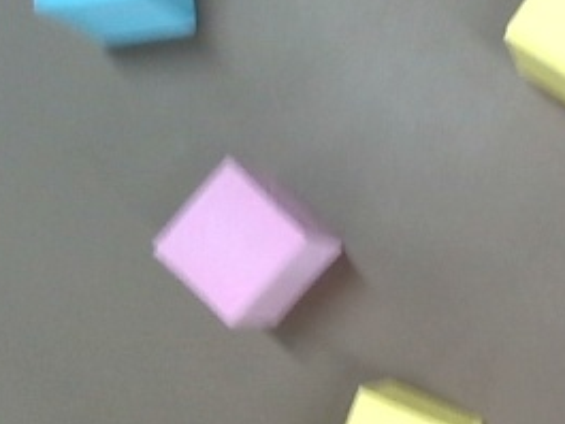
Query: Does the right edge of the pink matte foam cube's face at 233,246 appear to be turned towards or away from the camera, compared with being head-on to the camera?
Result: towards
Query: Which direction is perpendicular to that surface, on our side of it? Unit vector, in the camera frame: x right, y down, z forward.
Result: [-0.36, -0.11, -0.93]
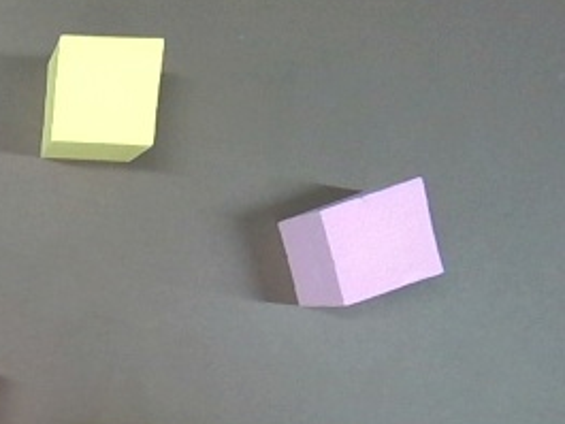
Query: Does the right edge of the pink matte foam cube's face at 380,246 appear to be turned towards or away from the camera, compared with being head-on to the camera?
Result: away
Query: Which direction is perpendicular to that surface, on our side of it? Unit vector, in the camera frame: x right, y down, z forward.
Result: [0.36, -0.07, -0.93]
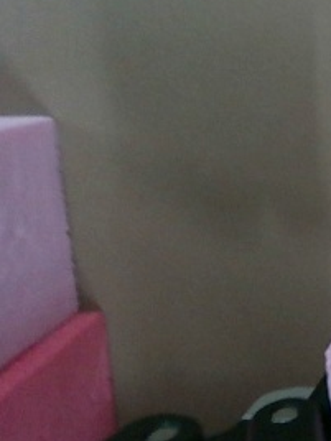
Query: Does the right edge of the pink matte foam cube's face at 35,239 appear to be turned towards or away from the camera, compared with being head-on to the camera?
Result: away
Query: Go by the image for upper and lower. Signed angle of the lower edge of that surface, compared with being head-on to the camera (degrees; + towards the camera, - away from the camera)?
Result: -3
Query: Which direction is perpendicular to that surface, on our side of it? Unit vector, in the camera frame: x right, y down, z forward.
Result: [0.88, 0.02, -0.47]
